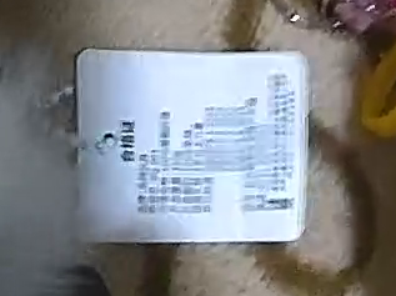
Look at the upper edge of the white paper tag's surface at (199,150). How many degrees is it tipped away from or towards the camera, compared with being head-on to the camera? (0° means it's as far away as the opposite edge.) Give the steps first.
Normal (right, down, forward): (0.28, -0.09, -0.95)
Result: Away by 5°.
